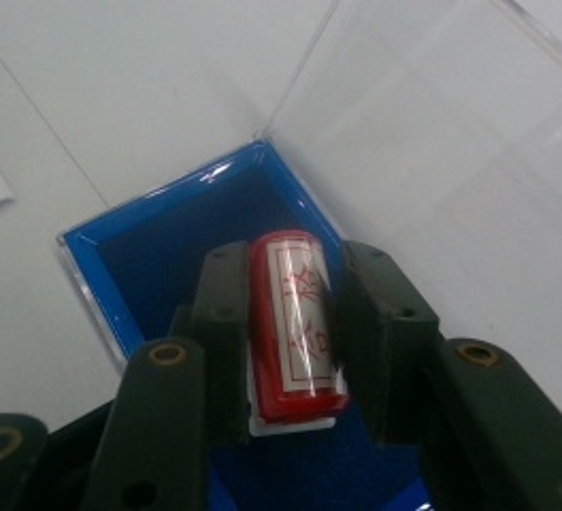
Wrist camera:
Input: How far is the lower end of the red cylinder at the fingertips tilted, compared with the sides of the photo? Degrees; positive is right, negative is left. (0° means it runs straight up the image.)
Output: 4
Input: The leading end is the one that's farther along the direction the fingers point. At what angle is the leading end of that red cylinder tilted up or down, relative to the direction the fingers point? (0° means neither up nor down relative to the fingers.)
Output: 53 degrees up
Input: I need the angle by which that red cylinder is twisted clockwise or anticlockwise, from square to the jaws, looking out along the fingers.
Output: 4 degrees anticlockwise
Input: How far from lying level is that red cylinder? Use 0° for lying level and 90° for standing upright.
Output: 3 degrees
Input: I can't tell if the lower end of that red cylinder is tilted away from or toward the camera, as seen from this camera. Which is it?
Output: toward
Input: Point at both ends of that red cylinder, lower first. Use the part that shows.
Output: (299, 422) and (284, 230)
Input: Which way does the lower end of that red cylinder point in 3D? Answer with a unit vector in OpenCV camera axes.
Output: (0.07, 0.94, -0.33)
